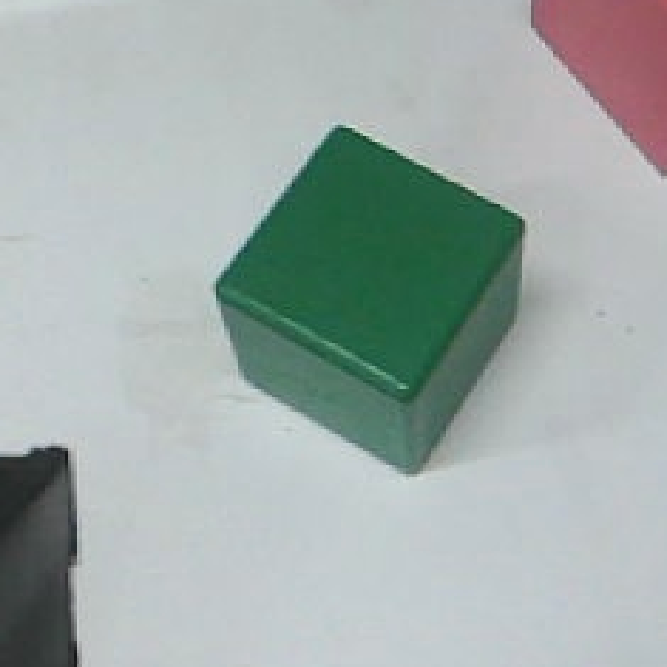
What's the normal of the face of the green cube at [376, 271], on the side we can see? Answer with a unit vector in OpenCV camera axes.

[-0.08, -0.42, -0.91]

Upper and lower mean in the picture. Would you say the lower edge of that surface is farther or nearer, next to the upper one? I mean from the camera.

nearer

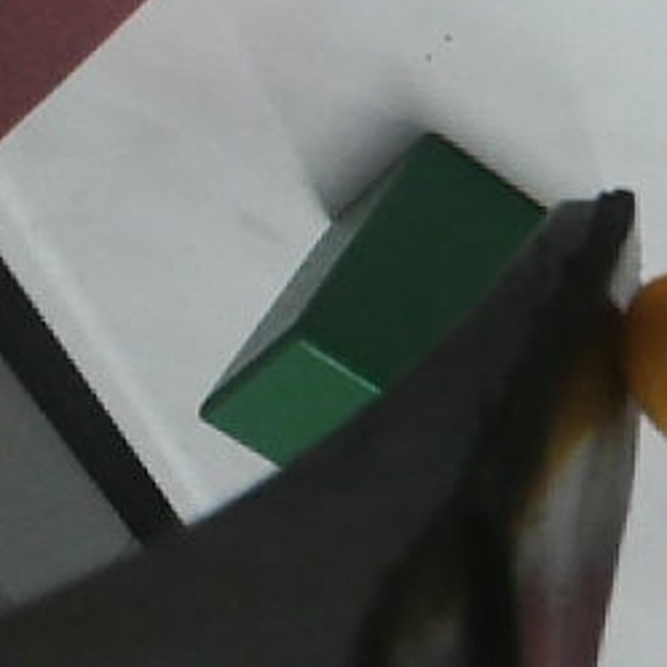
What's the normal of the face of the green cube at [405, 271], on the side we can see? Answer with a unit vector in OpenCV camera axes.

[0.34, -0.34, -0.88]

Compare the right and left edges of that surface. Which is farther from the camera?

right

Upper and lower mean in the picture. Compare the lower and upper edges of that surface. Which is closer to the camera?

lower

